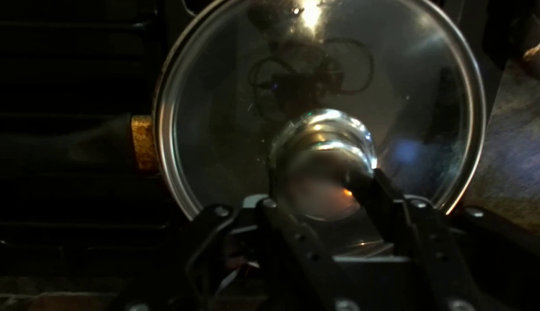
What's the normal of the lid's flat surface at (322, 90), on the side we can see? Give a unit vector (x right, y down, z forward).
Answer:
[0.02, 0.40, -0.91]
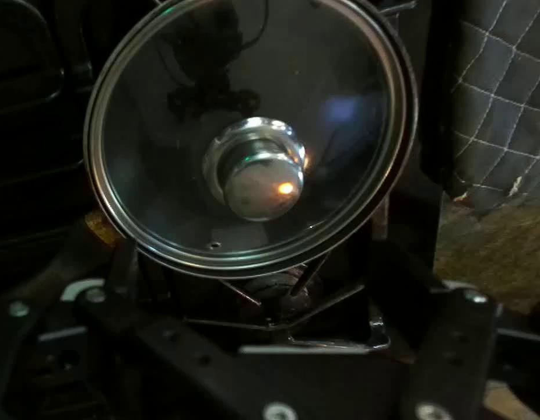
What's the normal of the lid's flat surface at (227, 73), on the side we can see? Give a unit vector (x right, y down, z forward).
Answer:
[0.24, 0.59, -0.77]
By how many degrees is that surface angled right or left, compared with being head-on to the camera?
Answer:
11° right.
